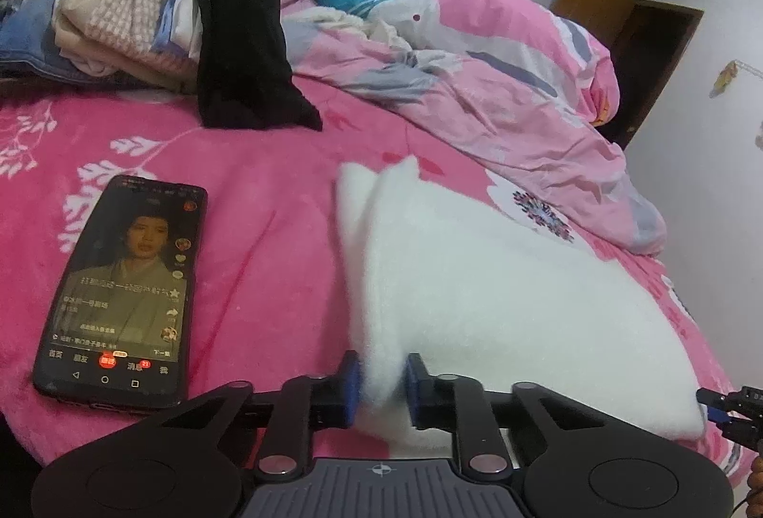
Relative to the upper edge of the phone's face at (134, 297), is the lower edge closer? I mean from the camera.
yep
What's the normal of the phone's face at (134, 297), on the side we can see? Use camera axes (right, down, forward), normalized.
[0.44, -0.71, -0.55]
